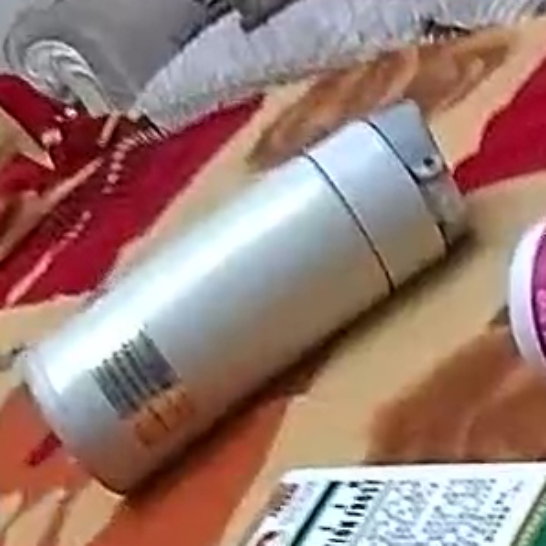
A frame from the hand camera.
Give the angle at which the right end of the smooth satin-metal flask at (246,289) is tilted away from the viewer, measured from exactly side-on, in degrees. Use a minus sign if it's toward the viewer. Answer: 0
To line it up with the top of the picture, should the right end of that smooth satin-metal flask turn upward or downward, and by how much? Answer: Turn it 37 degrees down.
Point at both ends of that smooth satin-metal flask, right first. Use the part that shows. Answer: (444,148) and (59,442)
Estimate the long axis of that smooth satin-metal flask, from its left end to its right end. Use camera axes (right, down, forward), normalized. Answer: x=0.81, y=-0.58, z=0.03
